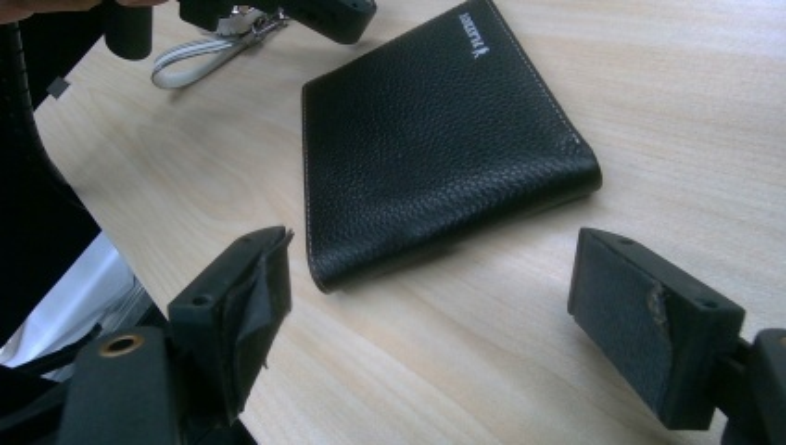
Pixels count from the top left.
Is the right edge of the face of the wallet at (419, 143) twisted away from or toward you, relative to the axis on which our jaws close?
toward
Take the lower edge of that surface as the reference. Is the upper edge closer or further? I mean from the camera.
further
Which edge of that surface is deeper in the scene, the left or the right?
left
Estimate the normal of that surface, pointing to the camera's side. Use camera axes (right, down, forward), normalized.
(-0.42, -0.44, -0.80)
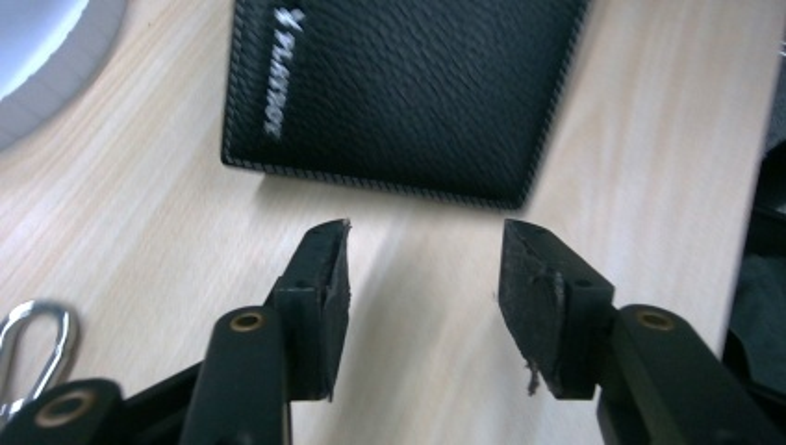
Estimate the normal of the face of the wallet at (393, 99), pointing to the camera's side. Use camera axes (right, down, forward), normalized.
(0.13, 0.27, -0.95)
